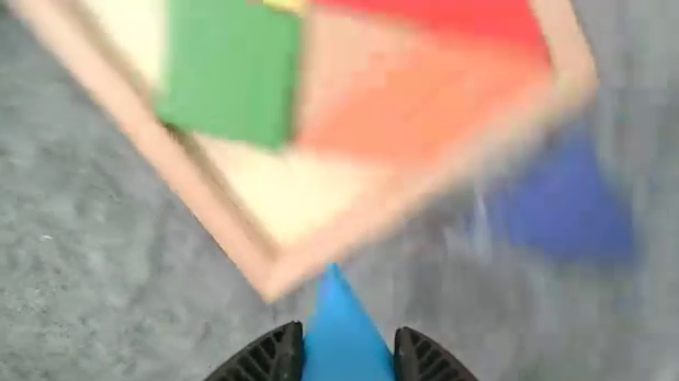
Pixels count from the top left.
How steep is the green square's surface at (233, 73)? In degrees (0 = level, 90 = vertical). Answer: 3°
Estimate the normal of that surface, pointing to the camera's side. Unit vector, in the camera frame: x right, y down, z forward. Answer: x=-0.03, y=0.22, z=-0.98
